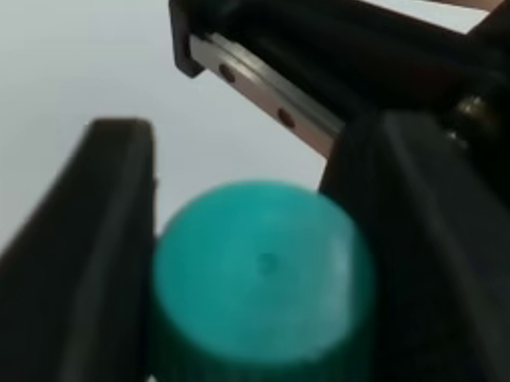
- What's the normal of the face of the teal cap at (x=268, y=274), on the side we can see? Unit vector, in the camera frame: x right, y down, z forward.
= (0.07, -0.67, -0.74)
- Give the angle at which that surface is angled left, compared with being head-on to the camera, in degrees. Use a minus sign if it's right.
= -6
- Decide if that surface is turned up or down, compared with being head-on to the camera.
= up
